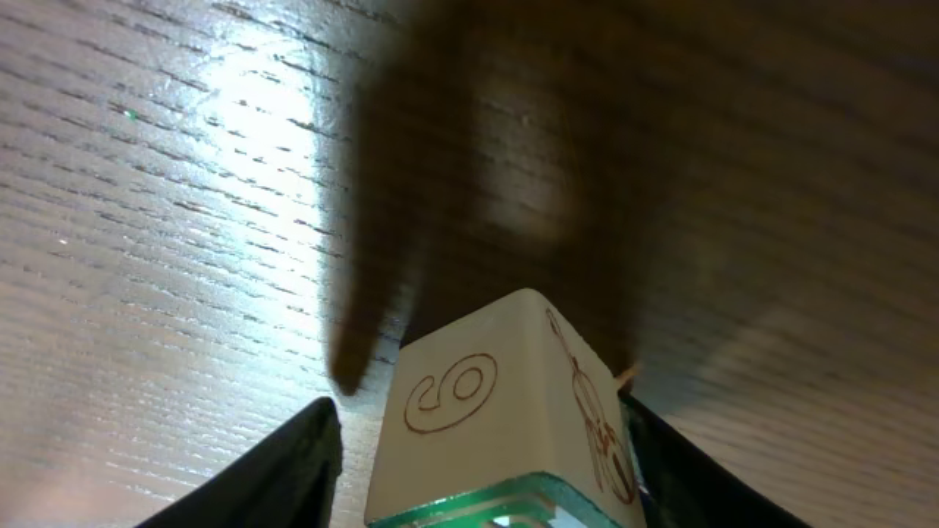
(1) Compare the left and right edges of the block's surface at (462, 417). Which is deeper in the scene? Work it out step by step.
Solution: Normal (right, down, forward): [-0.61, -0.57, -0.55]
Result: Left.
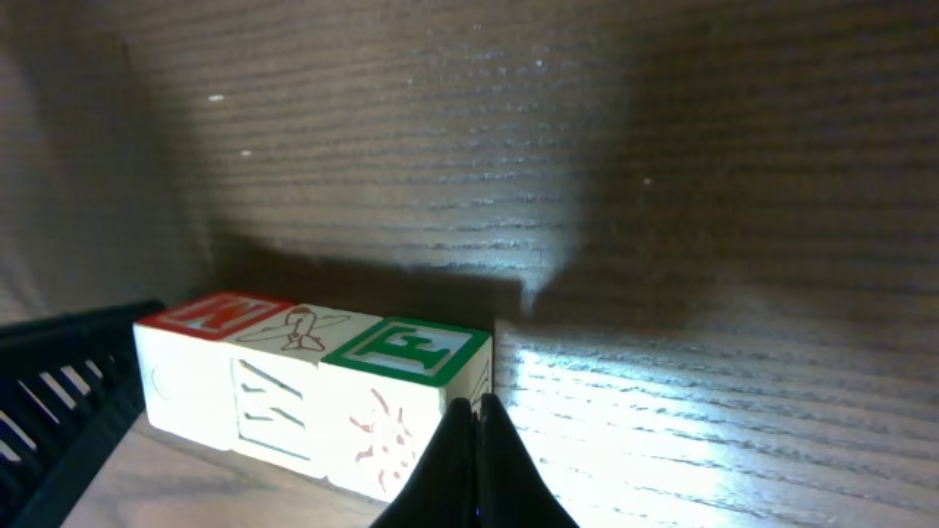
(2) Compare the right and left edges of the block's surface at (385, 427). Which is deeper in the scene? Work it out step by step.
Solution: Normal (right, down, forward): [-0.37, 0.17, -0.92]
Result: Left.
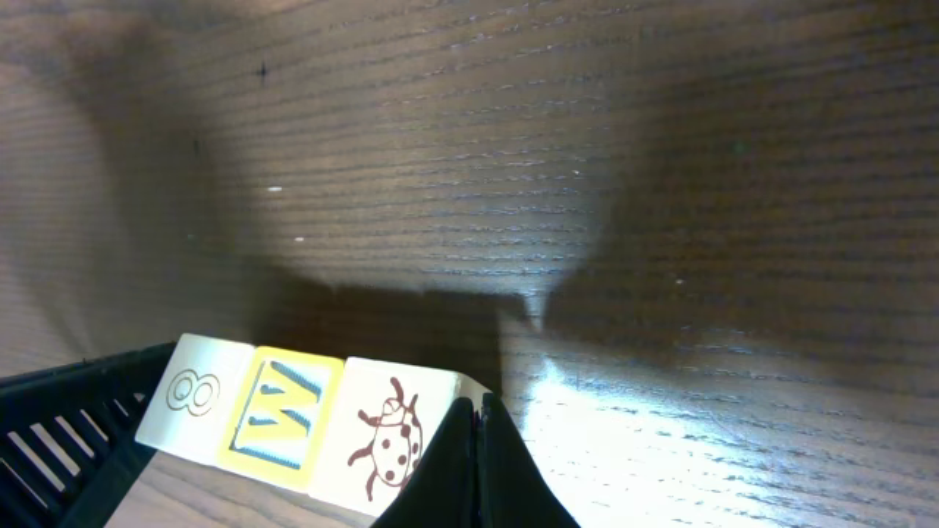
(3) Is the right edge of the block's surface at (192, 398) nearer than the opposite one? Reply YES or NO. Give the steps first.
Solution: Normal (right, down, forward): [-0.35, -0.28, -0.89]
Result: YES
